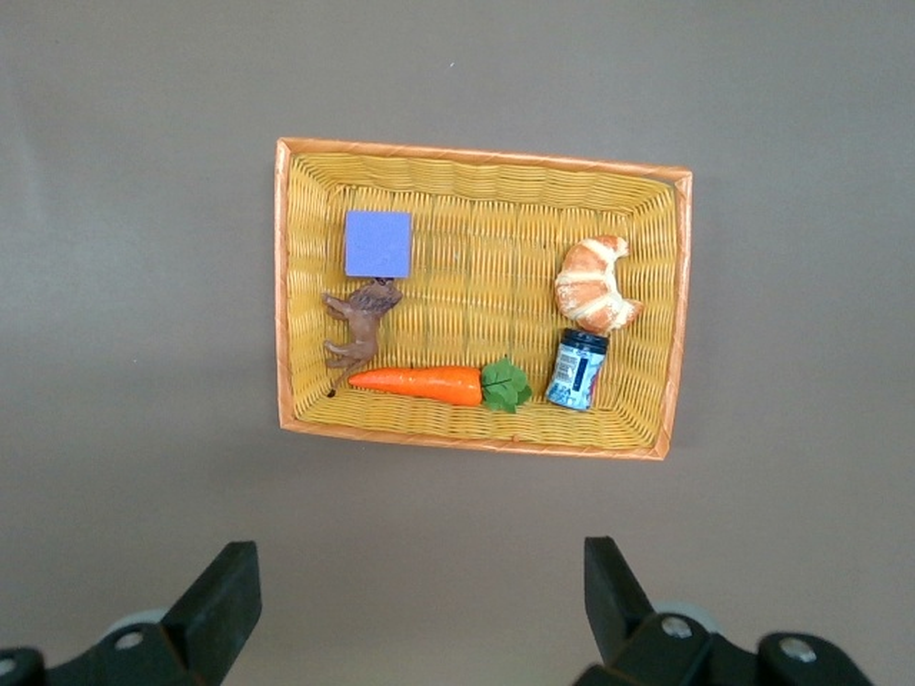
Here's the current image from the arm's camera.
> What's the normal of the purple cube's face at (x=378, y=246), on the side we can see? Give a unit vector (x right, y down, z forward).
(0.03, 0.12, -0.99)
